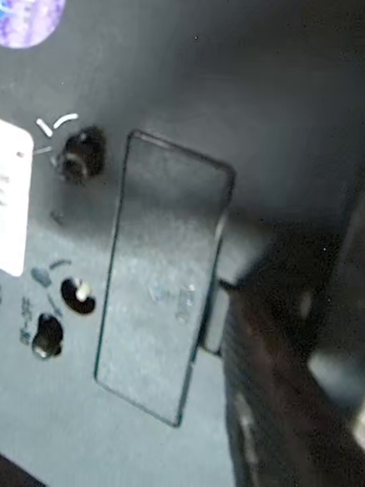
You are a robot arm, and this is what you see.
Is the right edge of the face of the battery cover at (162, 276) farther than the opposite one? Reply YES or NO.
NO
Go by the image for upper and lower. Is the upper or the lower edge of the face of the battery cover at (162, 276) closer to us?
The upper edge.
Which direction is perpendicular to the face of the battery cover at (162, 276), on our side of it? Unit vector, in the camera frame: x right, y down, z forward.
[-0.30, 0.58, -0.75]
